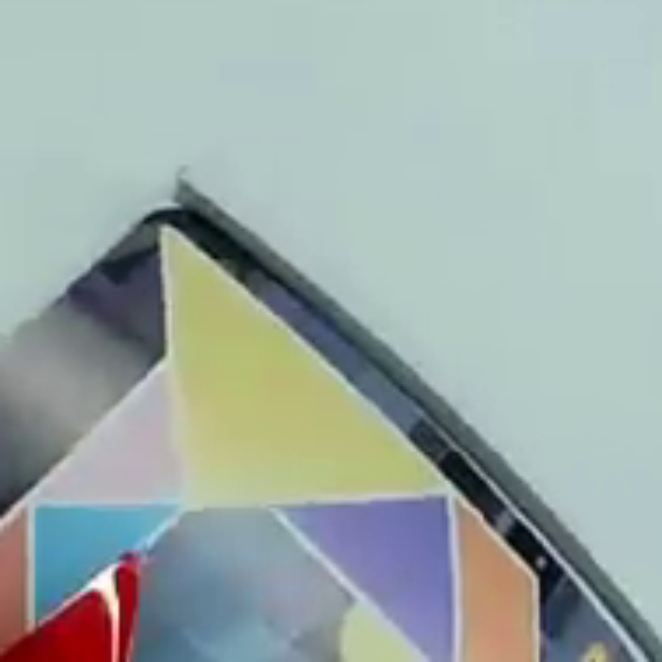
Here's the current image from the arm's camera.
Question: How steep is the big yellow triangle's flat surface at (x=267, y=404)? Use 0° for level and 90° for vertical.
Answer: 4°

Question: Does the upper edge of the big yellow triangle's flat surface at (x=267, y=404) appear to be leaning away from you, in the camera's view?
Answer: yes

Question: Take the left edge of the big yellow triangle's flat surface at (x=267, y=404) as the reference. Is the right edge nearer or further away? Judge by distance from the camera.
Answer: further away

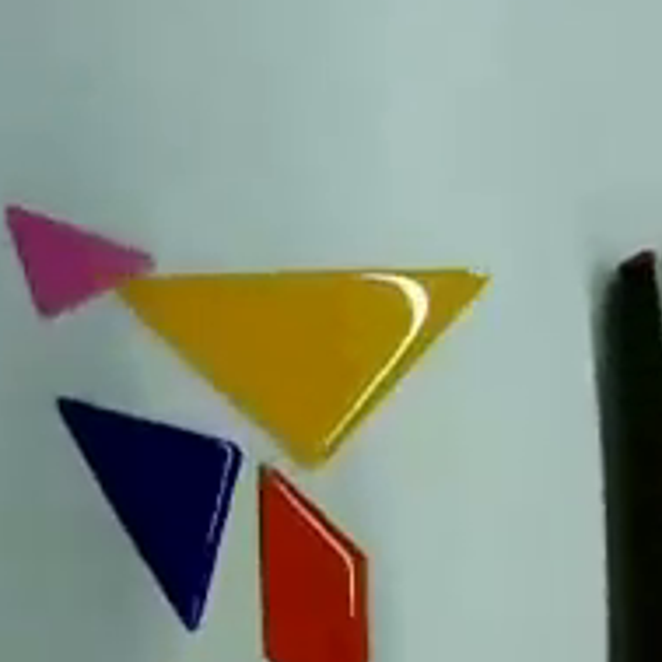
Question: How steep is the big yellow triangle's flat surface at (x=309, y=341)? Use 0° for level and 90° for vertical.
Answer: 0°

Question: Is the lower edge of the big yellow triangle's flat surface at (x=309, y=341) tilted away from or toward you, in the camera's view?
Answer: toward

